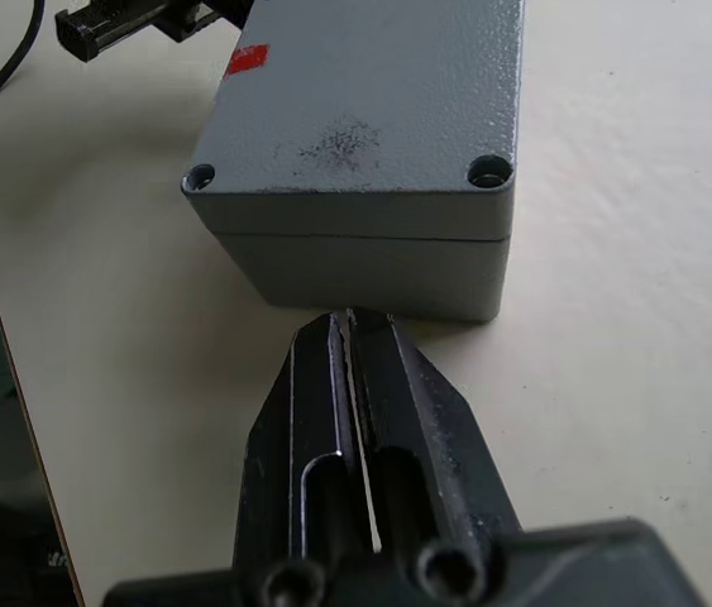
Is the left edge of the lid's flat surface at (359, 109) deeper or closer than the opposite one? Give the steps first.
Normal (right, down, forward): (-0.21, -0.44, -0.87)
Result: deeper

